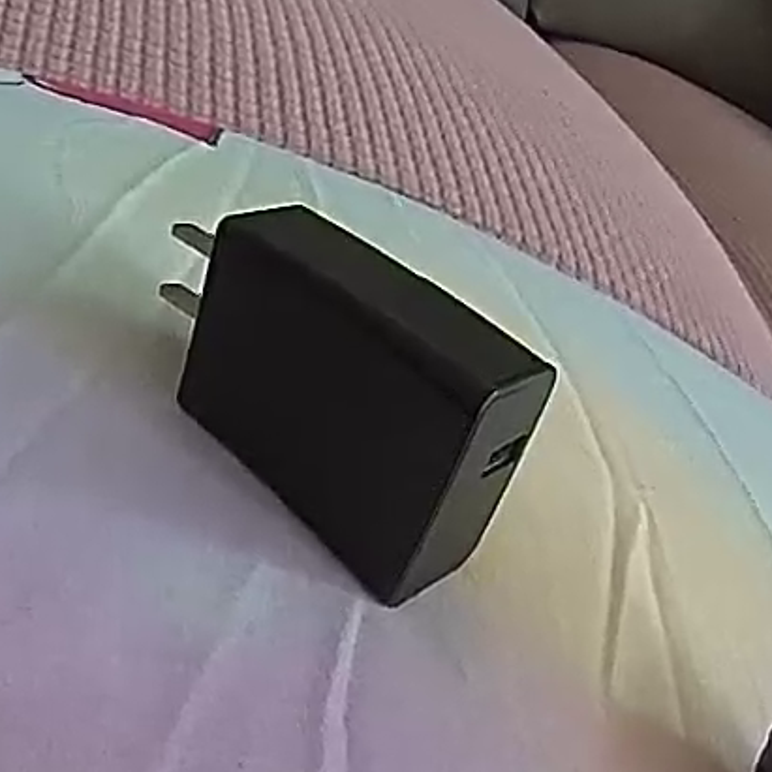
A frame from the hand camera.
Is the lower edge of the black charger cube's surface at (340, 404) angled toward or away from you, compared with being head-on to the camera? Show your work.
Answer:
Normal (right, down, forward): x=-0.51, y=0.14, z=-0.85
Result: away from me
